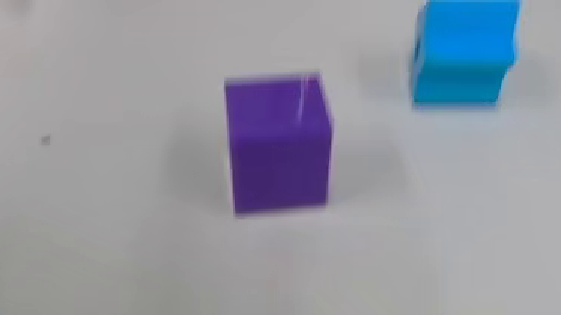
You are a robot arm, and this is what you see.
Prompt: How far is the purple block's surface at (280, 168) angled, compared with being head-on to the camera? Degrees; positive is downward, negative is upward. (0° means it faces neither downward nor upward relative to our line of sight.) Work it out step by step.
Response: Normal (right, down, forward): (0.08, 0.58, -0.81)
Result: 37

